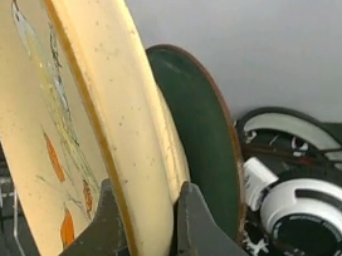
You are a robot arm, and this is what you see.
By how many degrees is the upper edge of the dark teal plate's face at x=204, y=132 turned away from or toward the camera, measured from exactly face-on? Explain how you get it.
Normal (right, down, forward): [-0.86, 0.03, -0.51]
Result: 4 deg toward the camera
